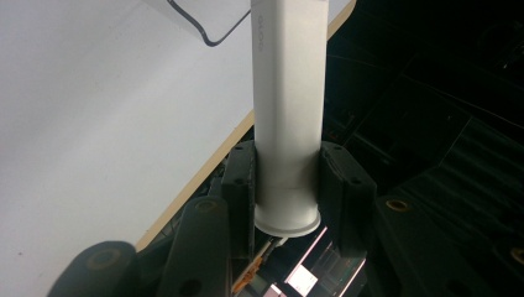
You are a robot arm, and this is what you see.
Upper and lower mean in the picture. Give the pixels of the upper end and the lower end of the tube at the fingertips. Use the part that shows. (292, 0) and (285, 238)
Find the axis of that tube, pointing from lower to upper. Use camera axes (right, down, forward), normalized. x=0.01, y=-0.97, z=-0.24
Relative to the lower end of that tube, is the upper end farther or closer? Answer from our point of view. closer
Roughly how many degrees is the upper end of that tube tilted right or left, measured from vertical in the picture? right by 2 degrees
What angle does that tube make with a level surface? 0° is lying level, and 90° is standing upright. 29 degrees
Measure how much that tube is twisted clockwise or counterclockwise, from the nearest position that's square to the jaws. 0 degrees
